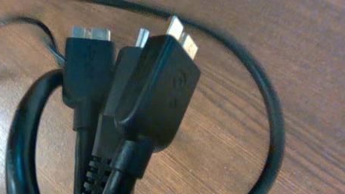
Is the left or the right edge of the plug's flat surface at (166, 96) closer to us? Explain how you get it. Normal (right, down, forward): [0.70, 0.02, -0.72]
Result: The left edge.
